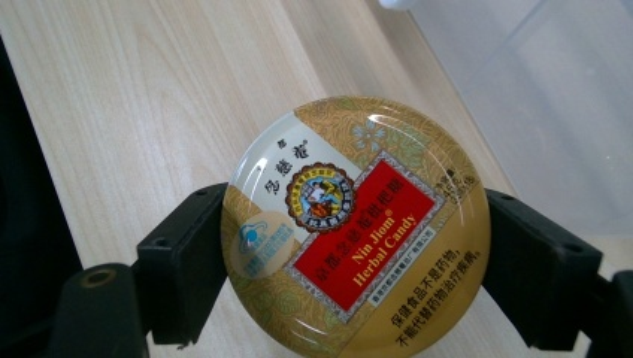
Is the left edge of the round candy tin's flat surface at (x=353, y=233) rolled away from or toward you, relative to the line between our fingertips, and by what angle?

away from me by 2°

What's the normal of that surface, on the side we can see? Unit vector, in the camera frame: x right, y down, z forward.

(-0.02, -0.10, -1.00)

